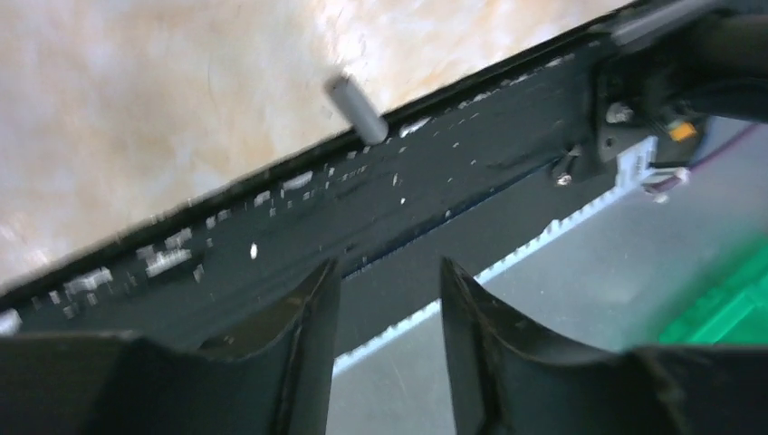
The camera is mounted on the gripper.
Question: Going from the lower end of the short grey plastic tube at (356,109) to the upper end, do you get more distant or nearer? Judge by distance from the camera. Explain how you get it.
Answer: Ends: upper (331,74); lower (380,142)
Axis, lower to upper (right, down, forward): (-0.56, -0.70, -0.45)
Result: nearer

